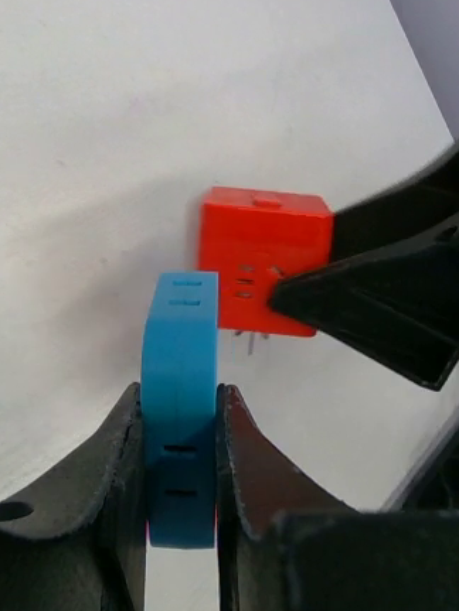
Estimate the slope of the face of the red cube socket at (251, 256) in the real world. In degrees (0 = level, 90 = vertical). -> 50 deg
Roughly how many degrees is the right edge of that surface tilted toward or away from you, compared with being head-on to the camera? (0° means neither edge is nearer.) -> 3 deg toward me
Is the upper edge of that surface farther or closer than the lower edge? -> Closer
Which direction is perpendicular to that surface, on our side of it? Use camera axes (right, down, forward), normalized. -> x=-0.08, y=0.29, z=-0.95
